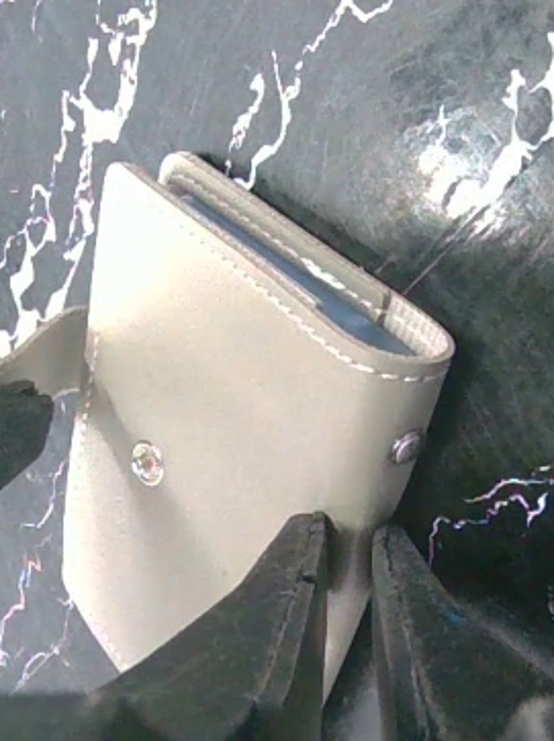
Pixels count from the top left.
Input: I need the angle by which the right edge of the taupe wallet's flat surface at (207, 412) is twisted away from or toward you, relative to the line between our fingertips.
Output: 42° toward me
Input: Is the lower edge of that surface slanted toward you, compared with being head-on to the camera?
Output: no
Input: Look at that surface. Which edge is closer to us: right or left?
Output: the right edge
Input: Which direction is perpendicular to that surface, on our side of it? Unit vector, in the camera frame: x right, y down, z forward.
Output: x=-0.73, y=0.19, z=-0.65
